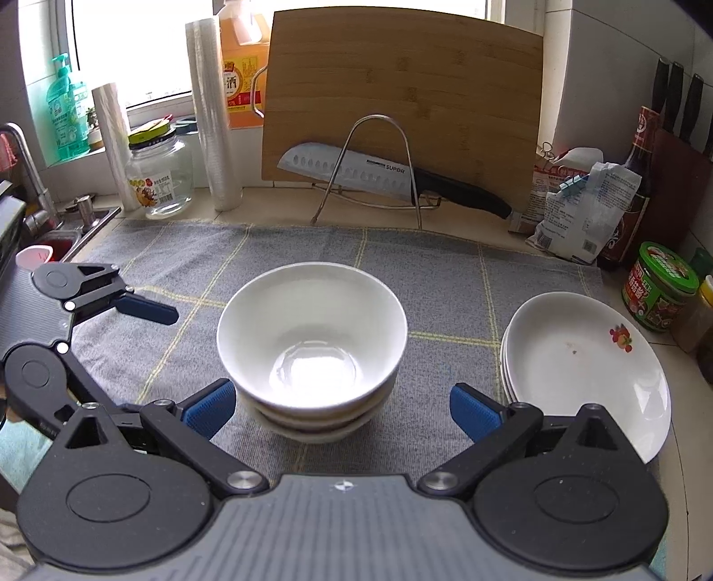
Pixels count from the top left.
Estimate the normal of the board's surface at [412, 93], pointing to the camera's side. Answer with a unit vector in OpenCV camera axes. (-0.16, 0.39, -0.91)
